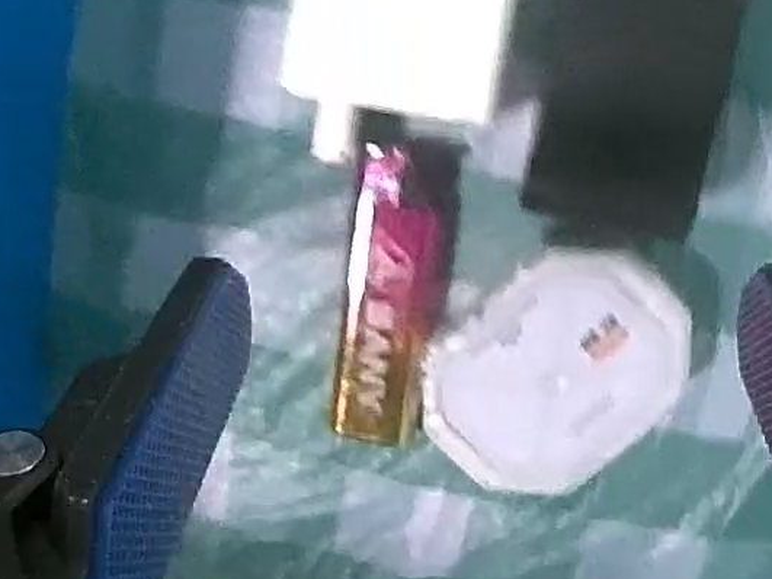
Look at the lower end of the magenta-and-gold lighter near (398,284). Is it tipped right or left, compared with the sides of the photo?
left
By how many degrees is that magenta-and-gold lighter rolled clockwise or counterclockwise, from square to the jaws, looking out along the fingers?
10° clockwise
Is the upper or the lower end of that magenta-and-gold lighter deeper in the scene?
lower
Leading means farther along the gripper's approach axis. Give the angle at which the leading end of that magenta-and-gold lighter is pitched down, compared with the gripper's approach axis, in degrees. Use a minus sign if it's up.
-73
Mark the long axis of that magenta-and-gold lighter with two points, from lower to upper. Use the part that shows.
(373,443) and (424,124)
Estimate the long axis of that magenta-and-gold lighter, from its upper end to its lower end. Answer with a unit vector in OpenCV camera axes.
x=-0.15, y=0.96, z=0.25
